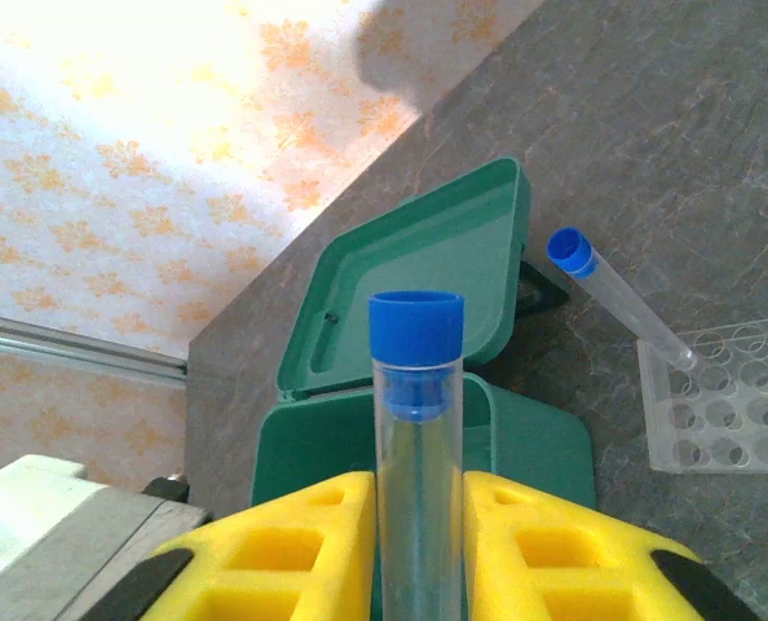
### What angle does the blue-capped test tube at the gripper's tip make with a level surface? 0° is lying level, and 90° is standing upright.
24 degrees.

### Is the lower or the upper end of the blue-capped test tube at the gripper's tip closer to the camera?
The upper end.

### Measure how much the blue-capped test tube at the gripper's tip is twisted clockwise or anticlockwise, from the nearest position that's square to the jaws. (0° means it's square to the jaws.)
1 degree clockwise.

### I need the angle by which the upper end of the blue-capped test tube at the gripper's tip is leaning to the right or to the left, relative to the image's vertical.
0 degrees.

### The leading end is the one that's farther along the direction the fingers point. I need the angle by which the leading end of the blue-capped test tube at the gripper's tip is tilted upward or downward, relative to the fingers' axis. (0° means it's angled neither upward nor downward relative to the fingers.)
75 degrees upward.

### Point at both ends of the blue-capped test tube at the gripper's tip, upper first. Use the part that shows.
[419, 291] and [416, 620]

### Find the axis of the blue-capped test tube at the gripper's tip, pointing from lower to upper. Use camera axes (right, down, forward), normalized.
[-0.01, -0.98, -0.20]

